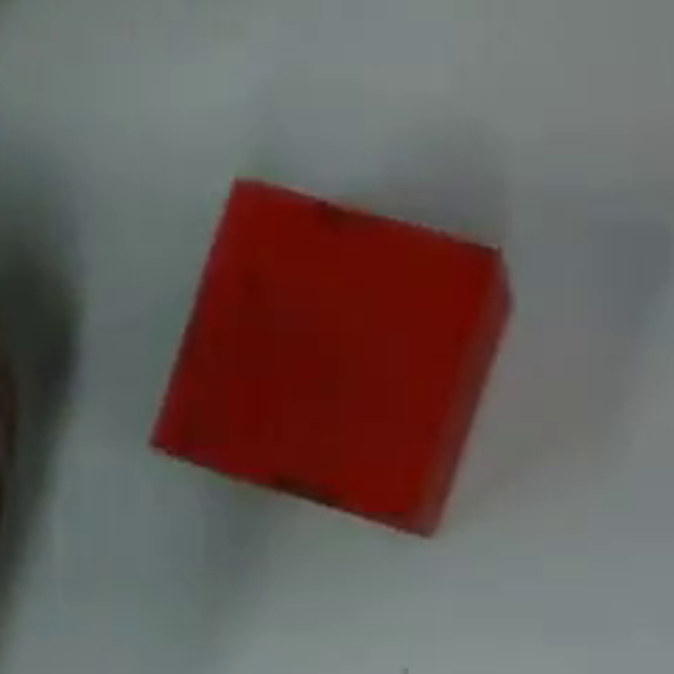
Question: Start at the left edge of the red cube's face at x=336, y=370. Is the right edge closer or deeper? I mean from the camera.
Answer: Closer

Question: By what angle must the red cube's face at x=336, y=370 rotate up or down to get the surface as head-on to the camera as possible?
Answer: Turn it down by 11 deg

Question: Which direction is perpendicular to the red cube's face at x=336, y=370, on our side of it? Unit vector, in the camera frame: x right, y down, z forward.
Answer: (-0.14, -0.20, -0.97)

